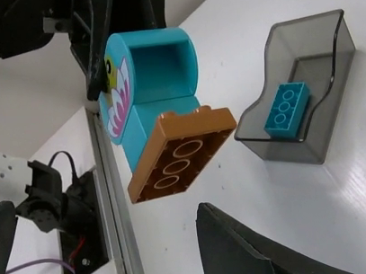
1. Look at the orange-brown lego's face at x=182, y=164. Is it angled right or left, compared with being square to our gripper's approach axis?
Right
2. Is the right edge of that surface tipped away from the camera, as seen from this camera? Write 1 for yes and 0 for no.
1
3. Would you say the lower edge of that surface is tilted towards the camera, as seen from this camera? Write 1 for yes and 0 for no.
0
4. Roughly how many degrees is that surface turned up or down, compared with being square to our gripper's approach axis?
12 deg down
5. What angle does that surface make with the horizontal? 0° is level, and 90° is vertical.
74 deg
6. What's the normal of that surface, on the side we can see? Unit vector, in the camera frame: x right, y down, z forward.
x=0.38, y=0.80, z=-0.46
